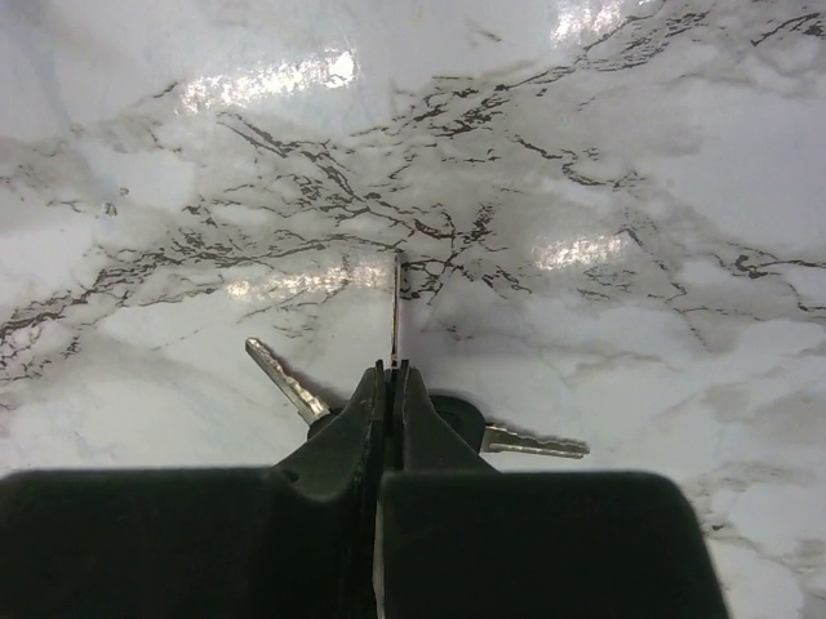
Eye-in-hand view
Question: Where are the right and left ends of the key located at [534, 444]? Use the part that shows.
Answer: [589, 452] and [482, 437]

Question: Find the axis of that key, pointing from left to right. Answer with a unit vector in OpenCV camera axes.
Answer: x=0.99, y=0.12, z=-0.07

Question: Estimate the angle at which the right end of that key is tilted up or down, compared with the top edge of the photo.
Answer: 8 deg down

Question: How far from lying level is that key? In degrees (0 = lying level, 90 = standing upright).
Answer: 1 deg

